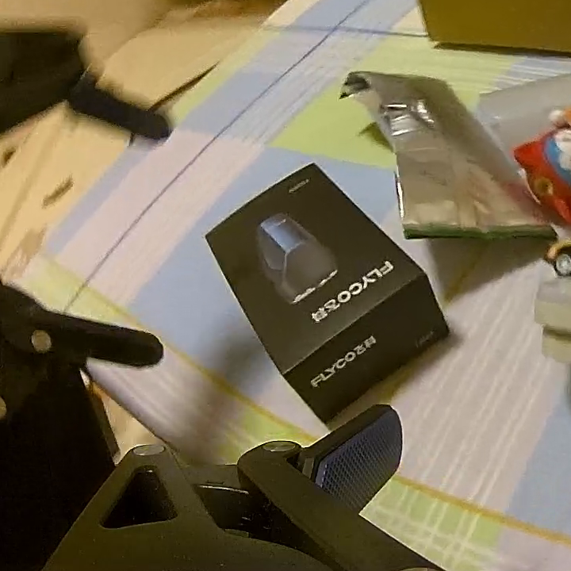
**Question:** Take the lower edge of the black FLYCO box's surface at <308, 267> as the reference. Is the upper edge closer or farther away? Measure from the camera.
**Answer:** Farther away.

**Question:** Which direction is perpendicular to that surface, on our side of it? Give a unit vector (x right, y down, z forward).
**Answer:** [-0.43, -0.61, -0.66]

